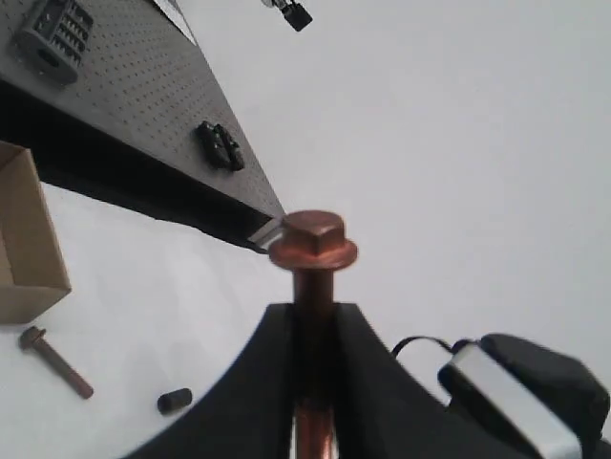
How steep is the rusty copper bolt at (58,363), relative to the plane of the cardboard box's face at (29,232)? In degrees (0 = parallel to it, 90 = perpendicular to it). 39°
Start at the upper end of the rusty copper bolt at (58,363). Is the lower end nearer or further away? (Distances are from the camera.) further away
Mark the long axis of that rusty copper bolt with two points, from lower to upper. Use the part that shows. (90,397) and (26,330)
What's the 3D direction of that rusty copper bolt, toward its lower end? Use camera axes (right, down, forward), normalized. (0.52, 0.79, 0.34)
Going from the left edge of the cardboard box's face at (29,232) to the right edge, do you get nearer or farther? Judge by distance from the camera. nearer
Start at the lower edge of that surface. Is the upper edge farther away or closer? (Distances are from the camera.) farther away
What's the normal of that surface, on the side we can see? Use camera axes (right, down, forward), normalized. (-0.34, -0.18, -0.92)
